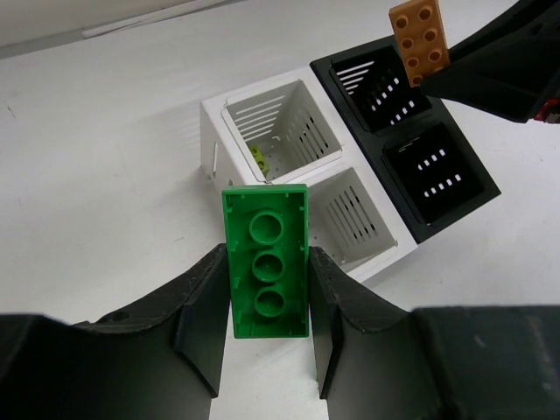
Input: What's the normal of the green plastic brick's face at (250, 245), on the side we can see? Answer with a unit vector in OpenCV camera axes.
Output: [0.01, 0.19, -0.98]
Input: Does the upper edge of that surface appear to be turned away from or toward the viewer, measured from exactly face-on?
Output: toward
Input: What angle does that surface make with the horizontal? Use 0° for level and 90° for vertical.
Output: 29 degrees
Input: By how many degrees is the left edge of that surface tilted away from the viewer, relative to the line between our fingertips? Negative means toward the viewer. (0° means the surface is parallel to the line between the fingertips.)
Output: -1
